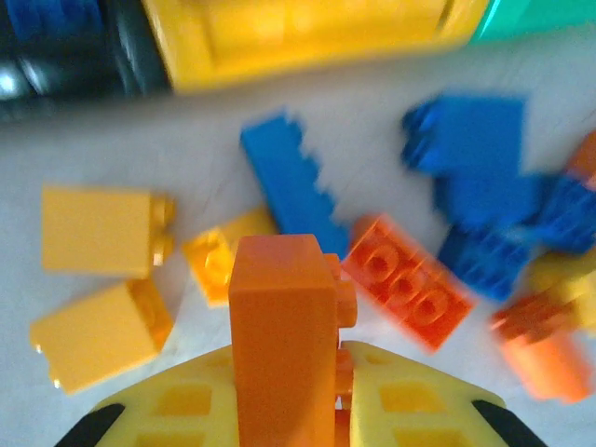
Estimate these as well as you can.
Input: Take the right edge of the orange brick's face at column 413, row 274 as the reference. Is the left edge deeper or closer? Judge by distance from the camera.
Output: closer
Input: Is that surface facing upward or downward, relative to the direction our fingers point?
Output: up
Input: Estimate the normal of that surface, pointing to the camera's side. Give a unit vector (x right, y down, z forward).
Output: [0.16, 0.04, -0.99]
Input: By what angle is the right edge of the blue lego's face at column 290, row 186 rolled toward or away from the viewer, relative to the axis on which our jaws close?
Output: away by 7°
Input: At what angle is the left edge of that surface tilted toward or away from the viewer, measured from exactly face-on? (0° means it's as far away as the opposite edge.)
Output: toward by 6°
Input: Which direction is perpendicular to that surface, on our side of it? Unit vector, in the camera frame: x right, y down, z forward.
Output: [0.13, 0.10, -0.99]
